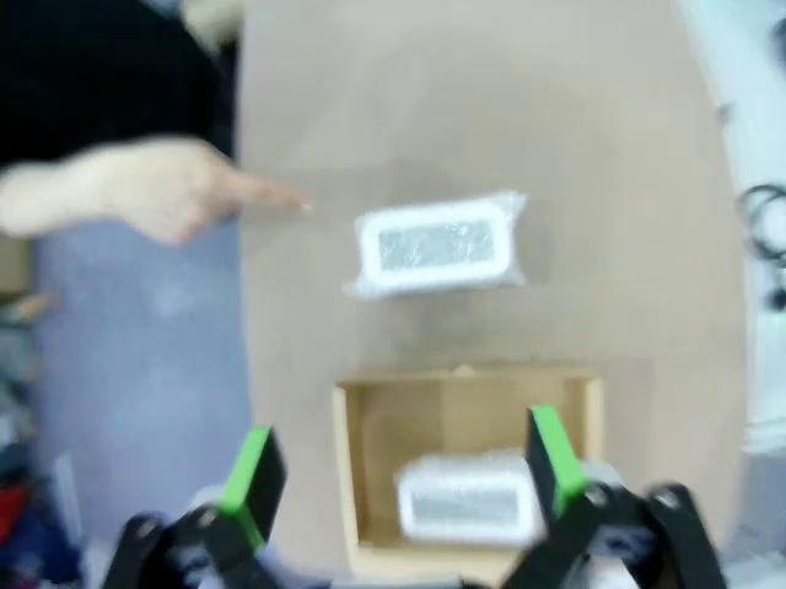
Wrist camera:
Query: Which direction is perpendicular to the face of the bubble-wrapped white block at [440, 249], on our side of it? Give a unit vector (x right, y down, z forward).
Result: (-0.18, -0.04, -0.98)
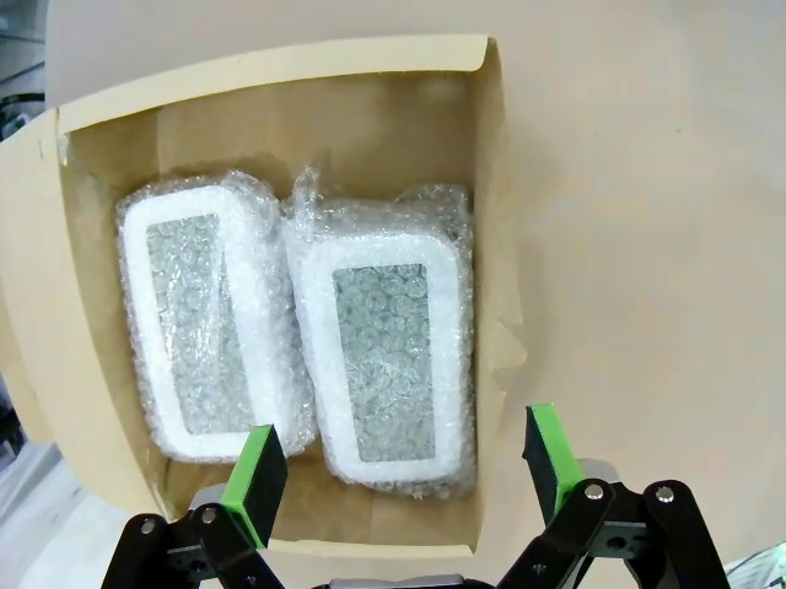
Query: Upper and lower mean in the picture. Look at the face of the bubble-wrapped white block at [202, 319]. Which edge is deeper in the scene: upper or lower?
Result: the lower edge
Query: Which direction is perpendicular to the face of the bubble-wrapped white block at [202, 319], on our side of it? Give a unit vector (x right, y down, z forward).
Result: (0.09, 0.17, -0.98)
